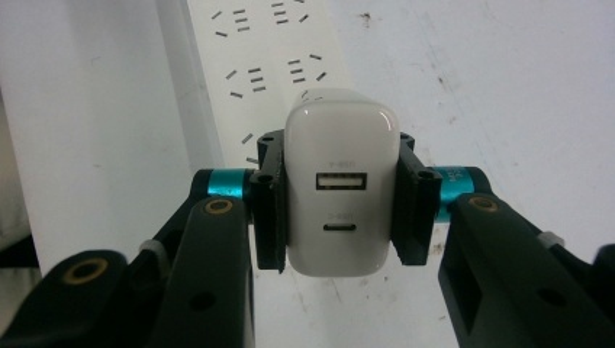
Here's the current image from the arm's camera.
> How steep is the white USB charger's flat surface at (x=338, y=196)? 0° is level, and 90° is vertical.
30 degrees
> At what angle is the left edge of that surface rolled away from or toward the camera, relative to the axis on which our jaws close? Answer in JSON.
{"direction": "away", "degrees": 4}
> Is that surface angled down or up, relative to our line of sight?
down
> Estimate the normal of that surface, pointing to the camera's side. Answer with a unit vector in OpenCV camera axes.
[-0.07, 0.31, -0.95]
